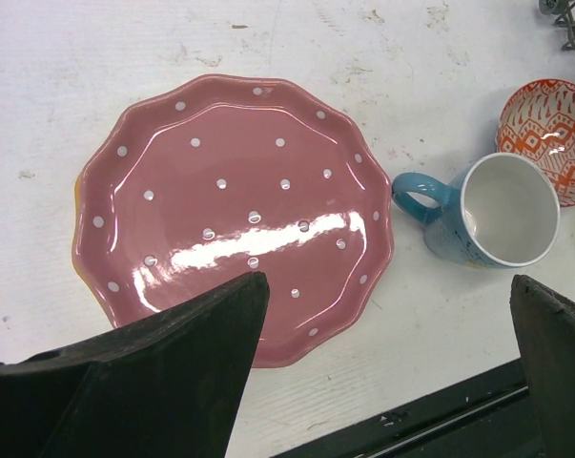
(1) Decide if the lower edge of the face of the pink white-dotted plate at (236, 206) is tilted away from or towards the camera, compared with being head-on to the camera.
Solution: Towards
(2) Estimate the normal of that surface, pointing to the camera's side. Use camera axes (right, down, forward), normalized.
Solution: x=0.00, y=-0.14, z=-0.99
